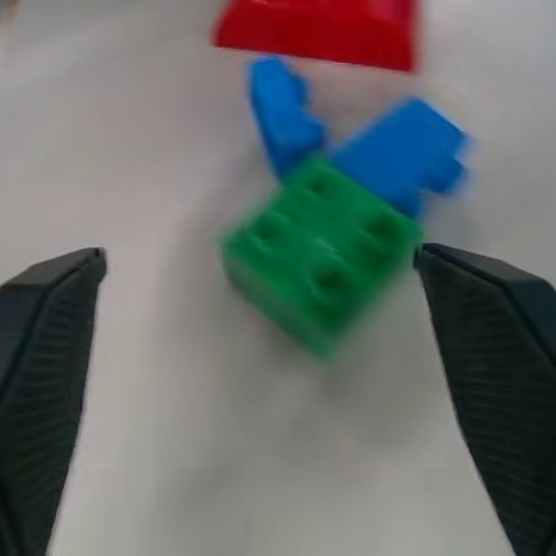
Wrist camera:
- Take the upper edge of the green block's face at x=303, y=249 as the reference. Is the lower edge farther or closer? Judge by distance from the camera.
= Closer.
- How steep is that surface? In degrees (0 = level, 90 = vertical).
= 2 degrees.
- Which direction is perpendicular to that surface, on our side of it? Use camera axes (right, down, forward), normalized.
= [-0.01, -0.42, -0.91]
